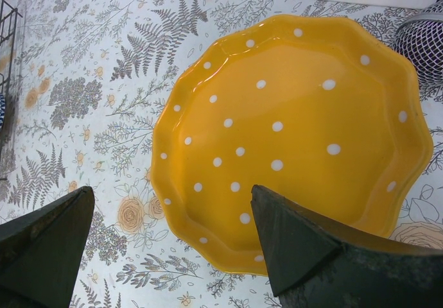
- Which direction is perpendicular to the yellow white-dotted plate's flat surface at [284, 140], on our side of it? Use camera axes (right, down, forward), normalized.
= x=-0.47, y=-0.24, z=-0.85
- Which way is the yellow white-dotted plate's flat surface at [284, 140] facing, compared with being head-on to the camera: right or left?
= Left
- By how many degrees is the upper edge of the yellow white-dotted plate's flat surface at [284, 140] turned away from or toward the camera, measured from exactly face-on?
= Away by 17 degrees
